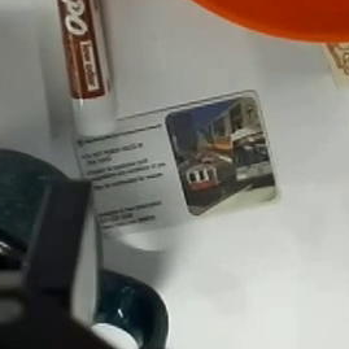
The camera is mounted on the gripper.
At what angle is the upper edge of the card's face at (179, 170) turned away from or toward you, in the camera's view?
Toward by 22 degrees.
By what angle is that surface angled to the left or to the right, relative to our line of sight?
Left by 4 degrees.
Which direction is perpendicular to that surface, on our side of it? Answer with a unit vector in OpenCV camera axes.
x=-0.06, y=0.38, z=-0.92
